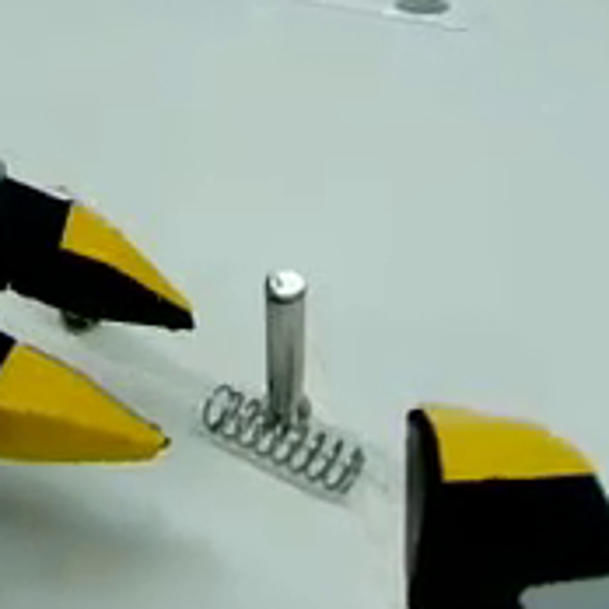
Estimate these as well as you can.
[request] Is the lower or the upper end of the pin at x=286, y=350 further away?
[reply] The lower end
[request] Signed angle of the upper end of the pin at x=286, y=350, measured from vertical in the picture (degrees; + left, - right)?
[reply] 0
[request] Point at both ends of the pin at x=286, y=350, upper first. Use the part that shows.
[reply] x=286, y=271 and x=286, y=429
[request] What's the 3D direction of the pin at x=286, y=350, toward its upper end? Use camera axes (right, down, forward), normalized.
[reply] x=0.00, y=-0.72, z=-0.69
